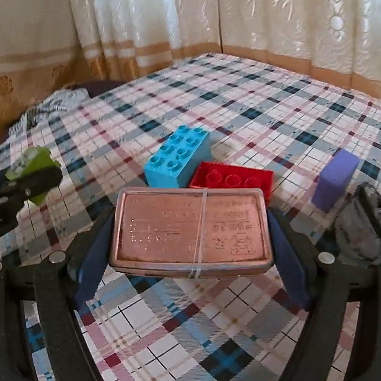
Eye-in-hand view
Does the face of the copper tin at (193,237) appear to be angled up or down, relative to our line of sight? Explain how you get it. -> Normal (right, down, forward): (0.00, -0.51, -0.86)
Result: up
